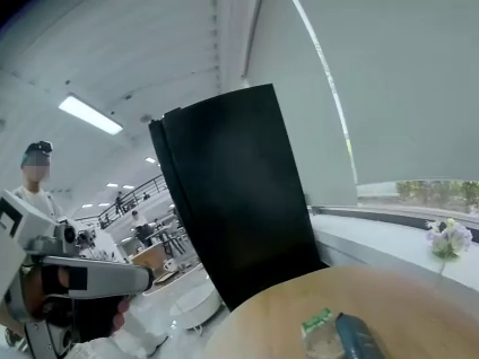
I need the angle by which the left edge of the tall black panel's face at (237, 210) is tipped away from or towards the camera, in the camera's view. Away by 3°.
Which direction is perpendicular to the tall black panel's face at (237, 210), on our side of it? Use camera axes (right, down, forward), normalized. [-0.04, -0.14, -0.99]
